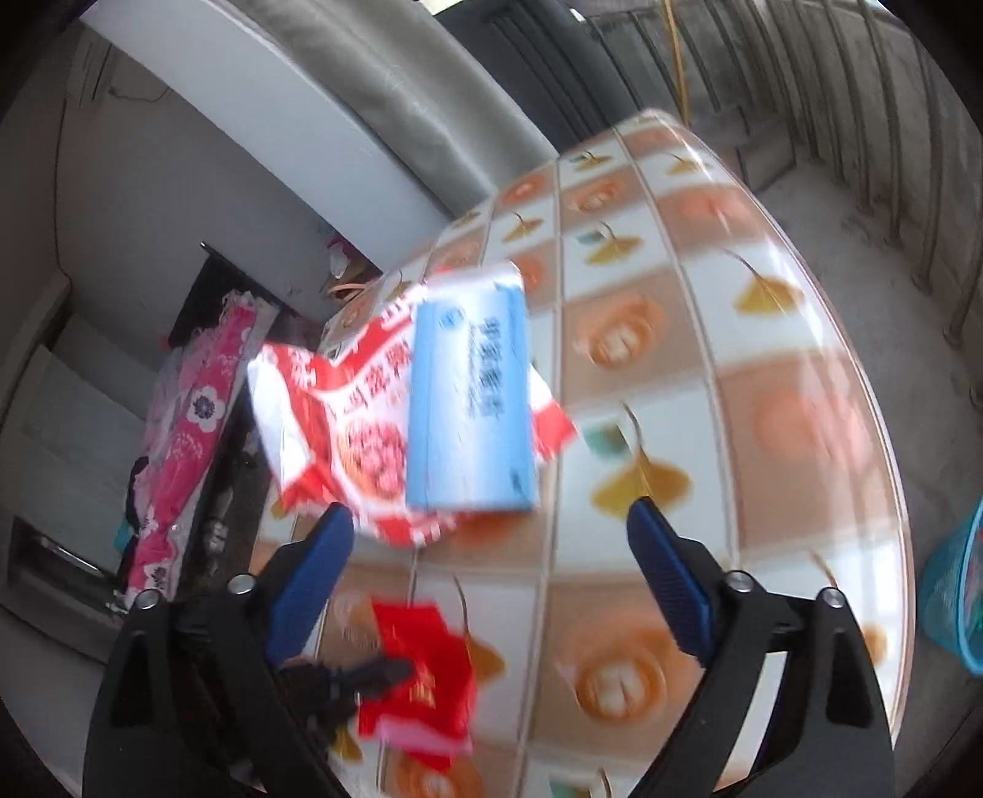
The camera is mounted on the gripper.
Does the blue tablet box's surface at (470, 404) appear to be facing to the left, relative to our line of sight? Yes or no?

Yes.

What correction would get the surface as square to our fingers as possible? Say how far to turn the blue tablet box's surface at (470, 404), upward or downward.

Turn it 34 degrees downward.

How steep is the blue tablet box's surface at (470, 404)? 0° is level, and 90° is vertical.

29 degrees.

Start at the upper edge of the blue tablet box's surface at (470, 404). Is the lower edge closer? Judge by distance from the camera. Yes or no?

Yes.

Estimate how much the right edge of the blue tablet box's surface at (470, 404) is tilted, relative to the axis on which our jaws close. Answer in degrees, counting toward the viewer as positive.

14

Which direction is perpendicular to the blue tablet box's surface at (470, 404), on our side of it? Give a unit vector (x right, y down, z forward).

[-0.24, -0.32, -0.92]

